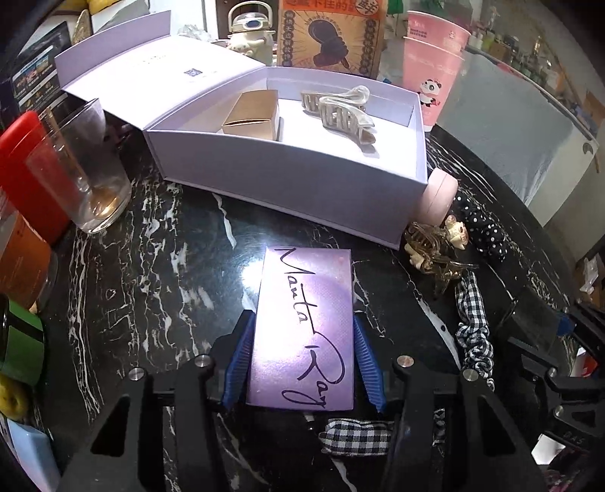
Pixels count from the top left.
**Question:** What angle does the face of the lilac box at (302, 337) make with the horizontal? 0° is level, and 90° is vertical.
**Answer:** 1 deg

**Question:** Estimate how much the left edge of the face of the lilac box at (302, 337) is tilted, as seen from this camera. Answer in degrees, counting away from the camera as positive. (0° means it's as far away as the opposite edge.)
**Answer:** 0

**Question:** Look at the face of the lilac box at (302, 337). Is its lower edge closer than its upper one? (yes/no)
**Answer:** yes

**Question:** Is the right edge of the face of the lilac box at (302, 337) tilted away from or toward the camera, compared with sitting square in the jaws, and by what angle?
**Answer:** toward by 1 deg

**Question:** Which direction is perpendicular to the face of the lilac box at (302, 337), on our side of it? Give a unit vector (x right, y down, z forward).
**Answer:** (0.01, -0.55, -0.83)

